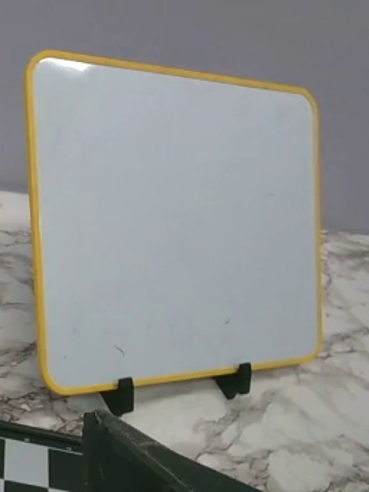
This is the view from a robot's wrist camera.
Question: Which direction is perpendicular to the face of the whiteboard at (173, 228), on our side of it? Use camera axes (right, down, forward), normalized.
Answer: x=0.71, y=-0.09, z=-0.70

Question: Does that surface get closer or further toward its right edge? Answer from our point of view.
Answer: further

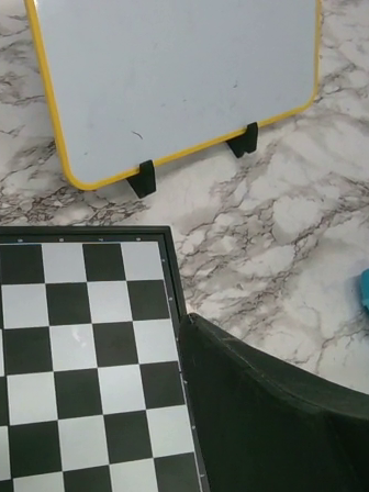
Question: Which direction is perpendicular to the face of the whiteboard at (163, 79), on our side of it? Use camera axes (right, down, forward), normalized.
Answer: x=0.70, y=0.22, z=-0.68

